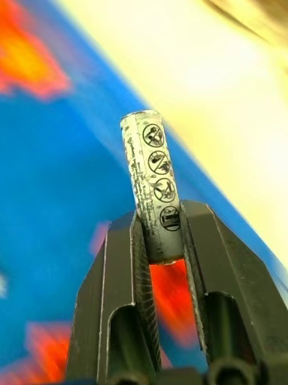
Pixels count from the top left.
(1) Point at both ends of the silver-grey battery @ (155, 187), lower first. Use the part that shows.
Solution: (168, 263) and (141, 110)
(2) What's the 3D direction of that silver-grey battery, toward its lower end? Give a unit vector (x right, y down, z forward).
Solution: x=0.16, y=0.96, z=-0.22
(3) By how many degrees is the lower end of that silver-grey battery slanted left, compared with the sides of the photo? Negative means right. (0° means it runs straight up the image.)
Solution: -10
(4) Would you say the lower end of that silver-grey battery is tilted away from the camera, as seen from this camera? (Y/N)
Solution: N
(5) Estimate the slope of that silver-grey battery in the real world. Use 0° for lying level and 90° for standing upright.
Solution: 7 degrees
